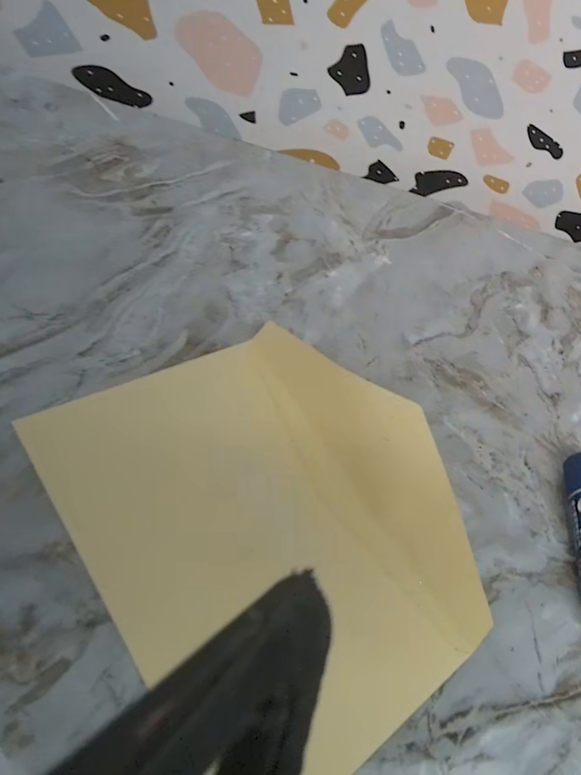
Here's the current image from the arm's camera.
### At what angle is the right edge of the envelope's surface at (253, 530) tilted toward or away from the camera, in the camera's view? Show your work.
Normal (right, down, forward): [0.09, -0.59, -0.80]
Result: 3 degrees away

